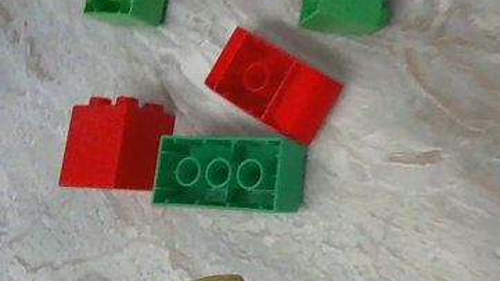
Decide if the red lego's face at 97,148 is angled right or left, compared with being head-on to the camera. left
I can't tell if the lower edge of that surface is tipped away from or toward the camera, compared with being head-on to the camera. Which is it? toward
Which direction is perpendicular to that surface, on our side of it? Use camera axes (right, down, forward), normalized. (-0.54, -0.14, -0.83)
